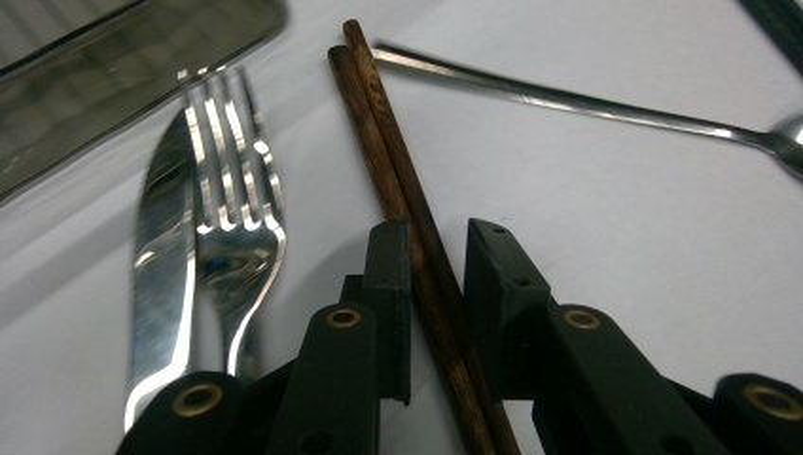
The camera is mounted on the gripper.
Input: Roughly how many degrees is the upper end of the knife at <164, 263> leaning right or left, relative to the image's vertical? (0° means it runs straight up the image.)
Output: Right by 4 degrees.
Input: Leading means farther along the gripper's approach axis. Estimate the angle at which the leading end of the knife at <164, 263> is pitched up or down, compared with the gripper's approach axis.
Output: Up by 53 degrees.
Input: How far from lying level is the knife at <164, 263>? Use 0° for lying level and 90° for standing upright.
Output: 1 degree.
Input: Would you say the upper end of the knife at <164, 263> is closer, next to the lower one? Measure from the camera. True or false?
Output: False.
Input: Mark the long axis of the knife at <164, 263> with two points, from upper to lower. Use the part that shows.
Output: <176, 111> and <152, 425>
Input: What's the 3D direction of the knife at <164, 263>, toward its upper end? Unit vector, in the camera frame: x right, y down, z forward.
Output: (-0.12, -0.94, 0.33)
